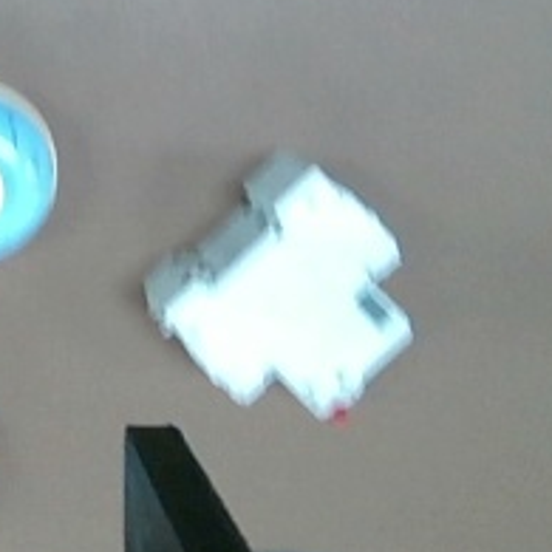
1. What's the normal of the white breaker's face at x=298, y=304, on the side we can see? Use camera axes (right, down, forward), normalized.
(0.28, 0.29, -0.92)
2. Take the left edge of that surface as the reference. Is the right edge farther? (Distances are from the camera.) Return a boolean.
true
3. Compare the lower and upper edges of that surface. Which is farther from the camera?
lower
